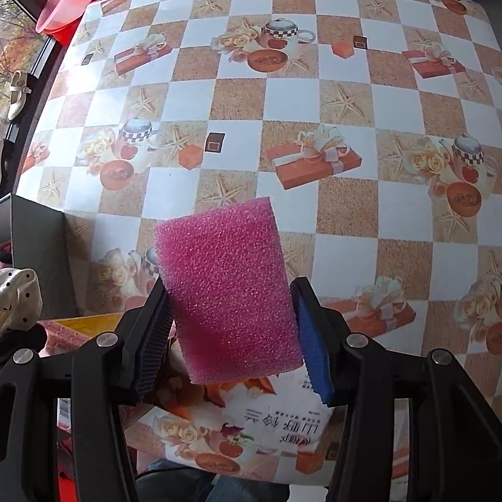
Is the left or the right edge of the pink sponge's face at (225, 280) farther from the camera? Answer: Left.
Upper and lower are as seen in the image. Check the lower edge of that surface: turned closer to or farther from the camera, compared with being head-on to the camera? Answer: Farther.
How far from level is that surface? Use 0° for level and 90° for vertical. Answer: 11 deg.
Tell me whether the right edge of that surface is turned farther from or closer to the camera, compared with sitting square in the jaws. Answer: Closer.
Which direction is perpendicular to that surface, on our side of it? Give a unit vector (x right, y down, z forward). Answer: (-0.08, 0.11, -0.99)
